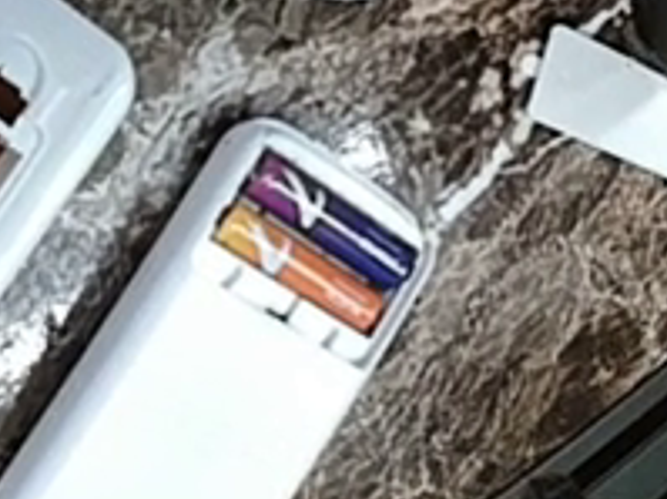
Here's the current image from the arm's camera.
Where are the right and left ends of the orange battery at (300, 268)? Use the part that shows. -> (378, 319) and (223, 216)
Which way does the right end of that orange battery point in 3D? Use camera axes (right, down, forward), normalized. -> x=0.70, y=0.49, z=0.52
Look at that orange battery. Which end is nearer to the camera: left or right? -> left
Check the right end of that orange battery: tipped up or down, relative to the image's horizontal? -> down
